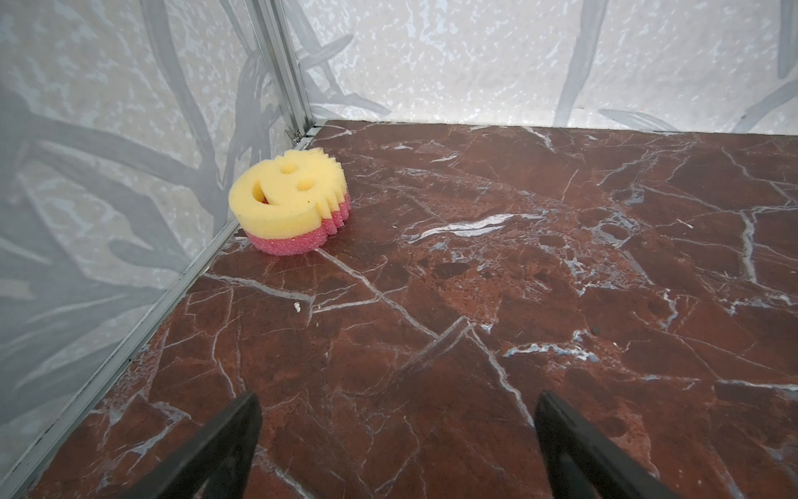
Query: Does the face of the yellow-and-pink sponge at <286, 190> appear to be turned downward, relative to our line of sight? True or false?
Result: False
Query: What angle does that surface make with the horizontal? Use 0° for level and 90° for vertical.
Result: 3 degrees
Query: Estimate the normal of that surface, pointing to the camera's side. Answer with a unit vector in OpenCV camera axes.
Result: (-0.05, -0.65, -0.76)
